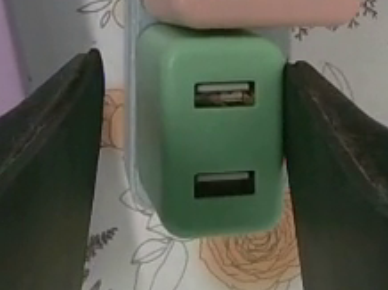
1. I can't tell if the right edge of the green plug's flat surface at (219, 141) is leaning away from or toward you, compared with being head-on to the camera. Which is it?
away from me
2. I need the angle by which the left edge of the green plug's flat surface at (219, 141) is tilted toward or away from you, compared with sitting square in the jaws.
toward me by 10 degrees
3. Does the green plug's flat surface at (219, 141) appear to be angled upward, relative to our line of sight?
no
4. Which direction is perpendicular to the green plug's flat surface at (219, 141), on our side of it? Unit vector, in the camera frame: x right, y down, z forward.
x=0.16, y=0.24, z=-0.96
